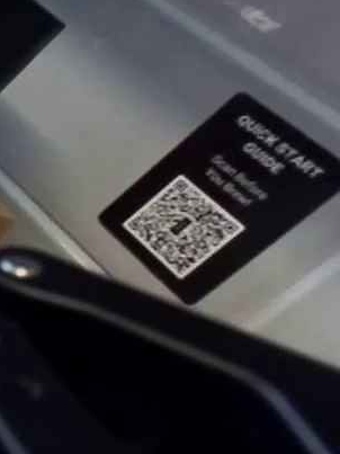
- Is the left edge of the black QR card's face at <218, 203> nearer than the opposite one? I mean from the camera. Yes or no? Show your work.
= Normal (right, down, forward): (-0.30, -0.16, -0.94)
Result: no
